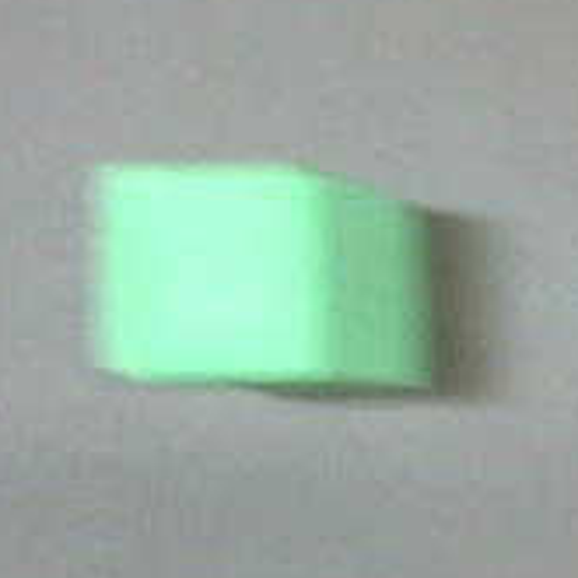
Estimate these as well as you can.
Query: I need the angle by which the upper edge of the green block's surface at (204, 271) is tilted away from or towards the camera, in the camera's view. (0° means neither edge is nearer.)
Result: away by 8 degrees
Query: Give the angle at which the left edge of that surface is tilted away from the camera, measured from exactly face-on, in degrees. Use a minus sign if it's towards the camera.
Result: 34
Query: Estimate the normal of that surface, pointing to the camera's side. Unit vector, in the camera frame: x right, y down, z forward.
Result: (-0.51, -0.11, -0.85)
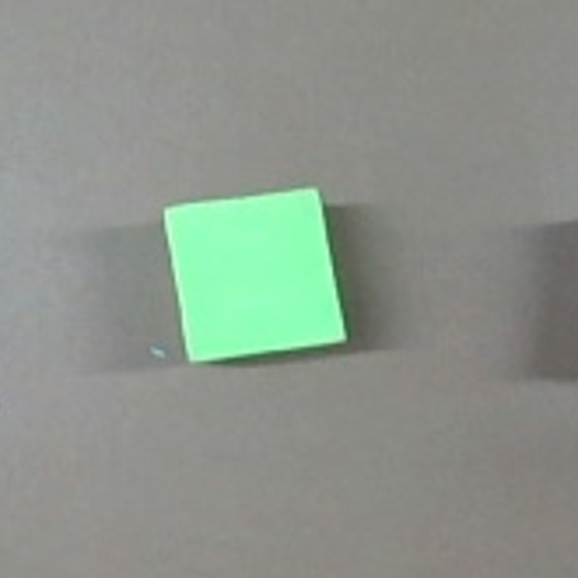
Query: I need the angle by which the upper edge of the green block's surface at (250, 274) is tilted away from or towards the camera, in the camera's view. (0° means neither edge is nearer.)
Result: away by 3 degrees
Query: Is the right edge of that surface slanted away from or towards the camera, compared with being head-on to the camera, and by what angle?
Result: 0 degrees
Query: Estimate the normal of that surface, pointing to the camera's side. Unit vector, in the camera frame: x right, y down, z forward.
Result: (0.02, -0.05, -1.00)
